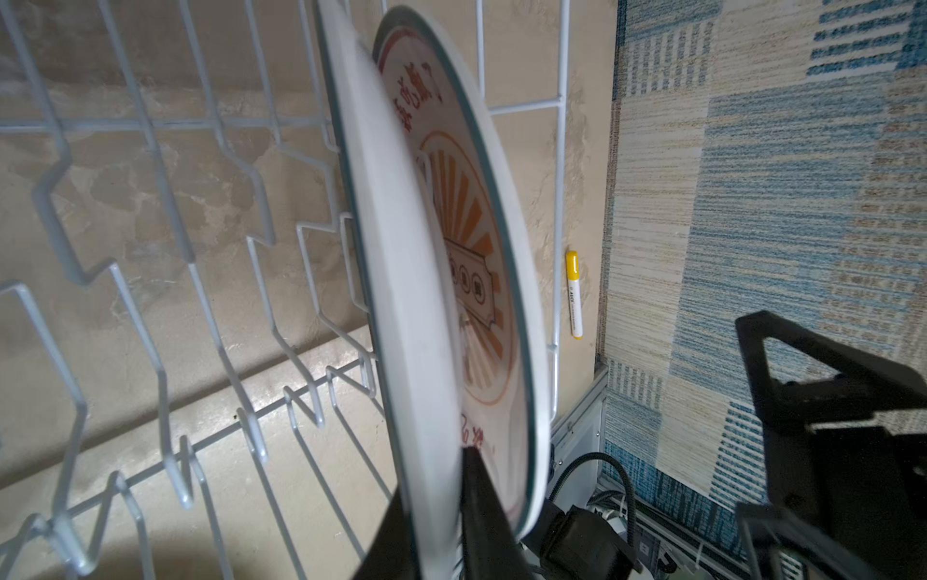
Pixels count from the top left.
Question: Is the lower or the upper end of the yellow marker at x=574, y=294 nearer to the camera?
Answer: the upper end

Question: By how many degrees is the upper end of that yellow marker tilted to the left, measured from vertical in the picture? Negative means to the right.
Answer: 4

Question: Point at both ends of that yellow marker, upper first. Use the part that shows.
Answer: x=571, y=251 and x=577, y=339

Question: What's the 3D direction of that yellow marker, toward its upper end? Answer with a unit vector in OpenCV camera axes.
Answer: (-0.23, -0.82, -0.52)

